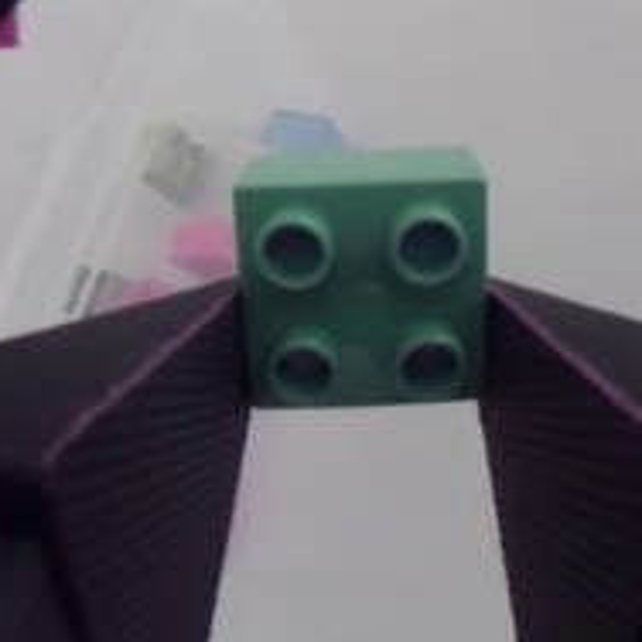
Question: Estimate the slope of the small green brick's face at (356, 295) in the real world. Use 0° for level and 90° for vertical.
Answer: 46°

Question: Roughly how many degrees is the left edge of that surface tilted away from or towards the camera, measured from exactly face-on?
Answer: 1° away

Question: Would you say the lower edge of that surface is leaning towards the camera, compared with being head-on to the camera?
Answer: no

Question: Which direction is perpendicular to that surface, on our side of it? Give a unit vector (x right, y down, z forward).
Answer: [-0.07, 0.40, -0.91]

